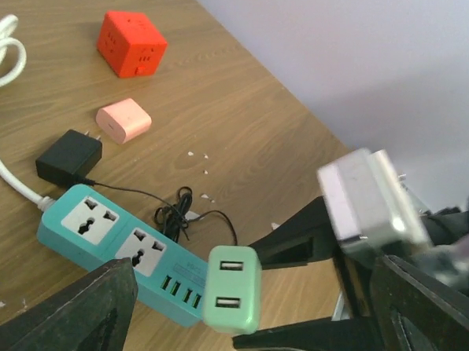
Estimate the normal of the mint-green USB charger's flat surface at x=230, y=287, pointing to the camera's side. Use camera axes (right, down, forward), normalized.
[-0.09, -0.50, -0.86]
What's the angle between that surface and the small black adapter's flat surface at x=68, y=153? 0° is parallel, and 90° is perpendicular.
27 degrees.
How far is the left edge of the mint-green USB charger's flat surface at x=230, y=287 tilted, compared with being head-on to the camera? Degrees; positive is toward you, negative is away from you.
-6
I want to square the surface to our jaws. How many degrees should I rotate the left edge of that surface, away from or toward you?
Turn it toward me by 2 degrees.
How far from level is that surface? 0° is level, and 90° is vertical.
36 degrees.
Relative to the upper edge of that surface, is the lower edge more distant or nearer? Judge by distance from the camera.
Nearer.
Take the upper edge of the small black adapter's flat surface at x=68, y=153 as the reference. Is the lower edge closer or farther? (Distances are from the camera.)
Closer.
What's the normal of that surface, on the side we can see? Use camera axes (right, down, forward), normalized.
[0.34, -0.63, -0.70]
